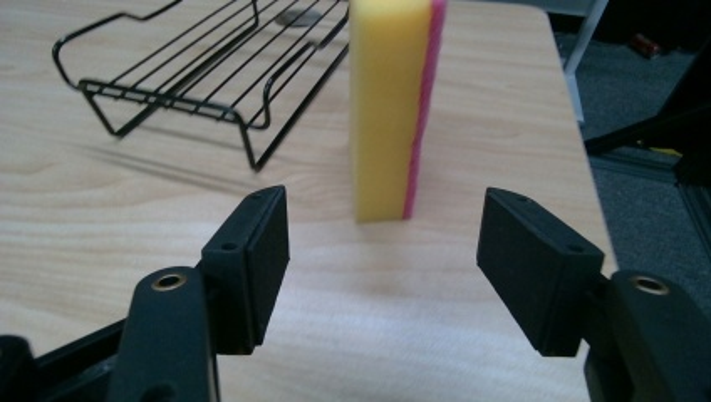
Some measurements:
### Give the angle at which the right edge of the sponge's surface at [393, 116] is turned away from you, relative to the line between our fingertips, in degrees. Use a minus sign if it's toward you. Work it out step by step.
Normal (right, down, forward): [0.01, 0.73, -0.68]
Line between the fingertips: [1.00, 0.01, 0.01]
Result: 1

